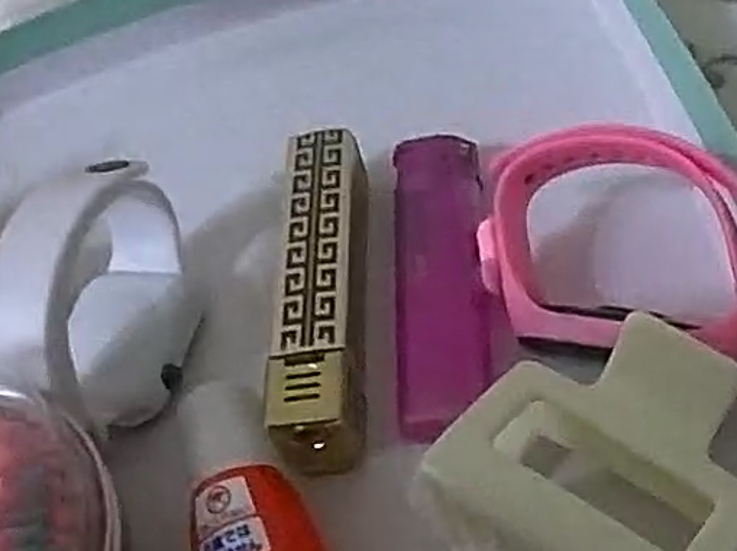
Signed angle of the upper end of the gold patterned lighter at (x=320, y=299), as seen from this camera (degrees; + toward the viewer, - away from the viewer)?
-37
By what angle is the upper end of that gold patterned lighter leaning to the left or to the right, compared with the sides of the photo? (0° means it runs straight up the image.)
4 degrees to the right.
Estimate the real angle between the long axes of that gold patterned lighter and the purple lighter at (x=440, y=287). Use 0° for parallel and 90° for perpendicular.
1 degree.
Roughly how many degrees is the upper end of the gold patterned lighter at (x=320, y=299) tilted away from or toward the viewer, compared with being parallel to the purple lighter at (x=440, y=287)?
1 degree away from the viewer.
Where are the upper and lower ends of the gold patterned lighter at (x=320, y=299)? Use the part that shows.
(x=335, y=127) and (x=309, y=472)
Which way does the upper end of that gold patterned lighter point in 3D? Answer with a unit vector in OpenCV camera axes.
[0.03, -0.79, 0.61]
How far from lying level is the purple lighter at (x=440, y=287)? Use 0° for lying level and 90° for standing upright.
1 degree.
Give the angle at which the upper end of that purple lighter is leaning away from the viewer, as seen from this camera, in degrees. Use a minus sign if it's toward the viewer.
37
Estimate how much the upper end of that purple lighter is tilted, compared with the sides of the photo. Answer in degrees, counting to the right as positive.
-1
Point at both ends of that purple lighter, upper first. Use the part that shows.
(x=437, y=135) and (x=444, y=441)
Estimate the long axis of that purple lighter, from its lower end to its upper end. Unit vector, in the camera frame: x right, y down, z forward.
[0.02, -0.80, 0.60]
